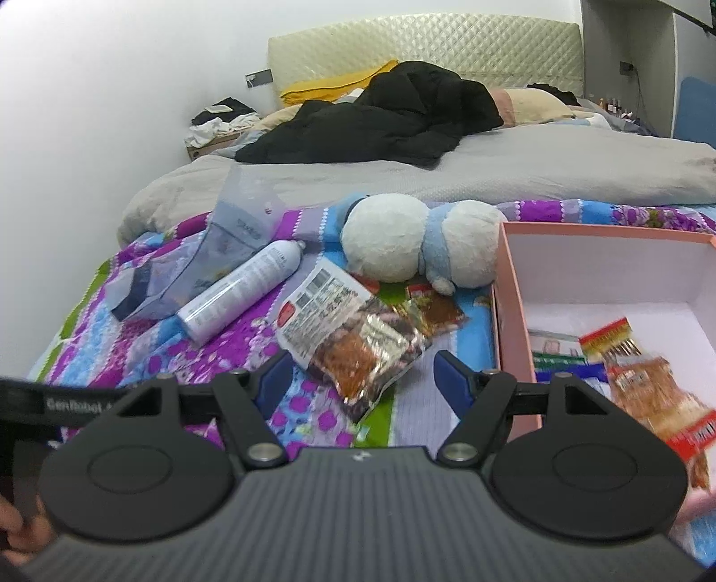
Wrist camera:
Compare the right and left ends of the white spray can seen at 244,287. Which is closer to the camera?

left

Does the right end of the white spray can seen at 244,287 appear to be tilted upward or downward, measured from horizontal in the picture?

up

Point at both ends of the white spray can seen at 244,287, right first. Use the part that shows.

303,242 and 187,333

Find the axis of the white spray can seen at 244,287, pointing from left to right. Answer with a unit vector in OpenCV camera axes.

(0.59, -0.58, 0.56)

